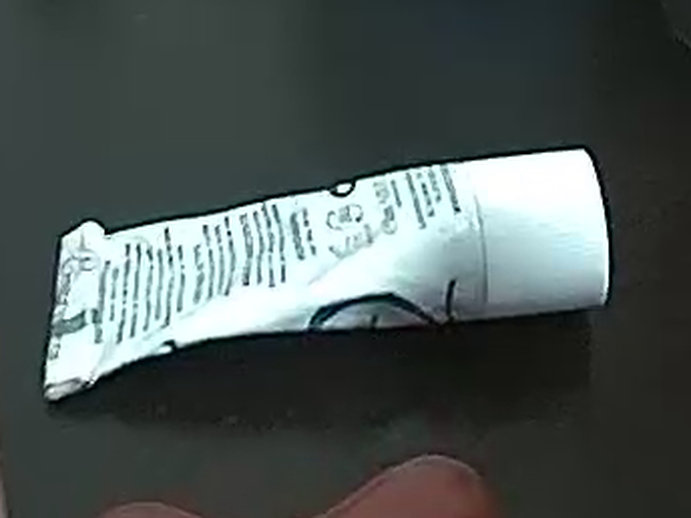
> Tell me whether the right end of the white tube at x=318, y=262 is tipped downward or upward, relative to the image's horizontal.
upward
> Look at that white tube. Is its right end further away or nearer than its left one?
nearer
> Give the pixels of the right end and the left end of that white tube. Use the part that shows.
x=608, y=217 and x=28, y=309
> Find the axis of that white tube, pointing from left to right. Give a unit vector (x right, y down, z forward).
[0.98, -0.16, -0.14]
